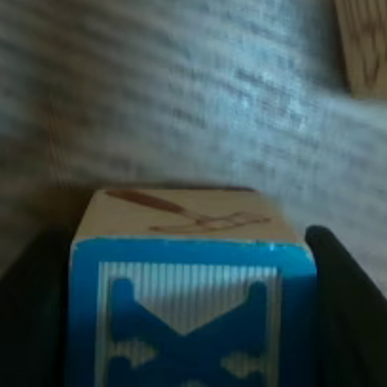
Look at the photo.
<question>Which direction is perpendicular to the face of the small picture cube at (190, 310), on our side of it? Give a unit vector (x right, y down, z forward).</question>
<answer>[0.07, 0.16, -0.99]</answer>
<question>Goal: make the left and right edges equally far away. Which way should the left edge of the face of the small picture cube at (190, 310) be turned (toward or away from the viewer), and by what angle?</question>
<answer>turn it away from the viewer by 4 deg</answer>
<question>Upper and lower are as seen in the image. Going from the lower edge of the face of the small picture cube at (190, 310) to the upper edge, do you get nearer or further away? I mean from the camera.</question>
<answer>nearer</answer>
